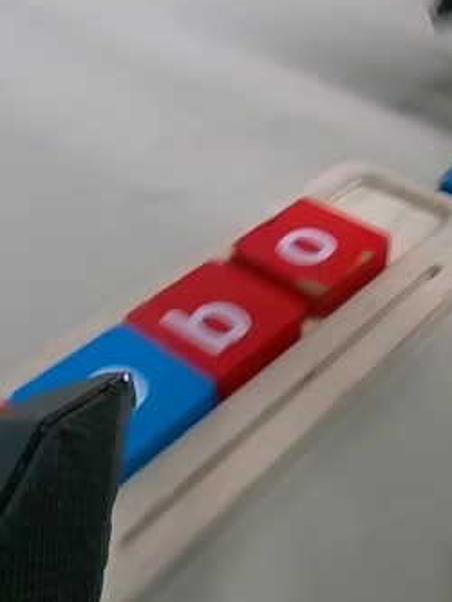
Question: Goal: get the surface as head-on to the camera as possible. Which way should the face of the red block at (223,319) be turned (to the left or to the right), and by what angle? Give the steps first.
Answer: Normal (right, down, forward): x=-0.04, y=-0.77, z=-0.64
Result: turn it right by 4 degrees

